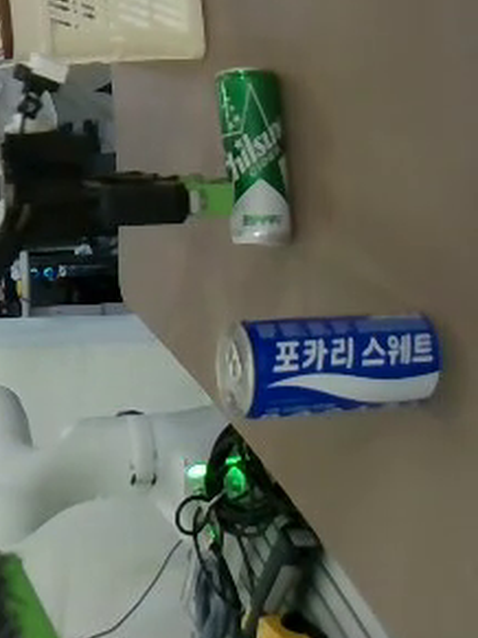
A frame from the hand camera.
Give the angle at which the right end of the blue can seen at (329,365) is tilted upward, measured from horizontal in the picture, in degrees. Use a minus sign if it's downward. 6
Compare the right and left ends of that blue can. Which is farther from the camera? right
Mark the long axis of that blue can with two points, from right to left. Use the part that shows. (438,354) and (217,376)
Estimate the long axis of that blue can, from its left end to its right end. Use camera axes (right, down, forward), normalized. [0.93, -0.07, 0.37]
